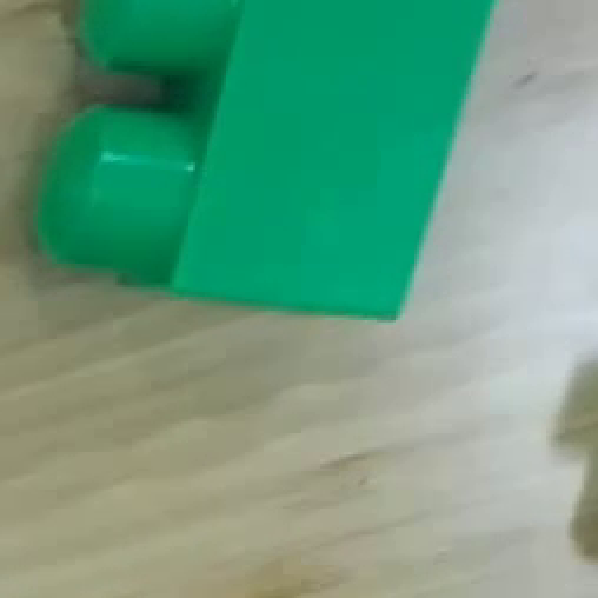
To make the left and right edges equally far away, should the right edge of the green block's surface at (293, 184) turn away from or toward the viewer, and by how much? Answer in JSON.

{"turn": "toward", "degrees": 18}

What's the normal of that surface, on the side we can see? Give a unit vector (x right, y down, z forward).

x=0.31, y=0.06, z=-0.95

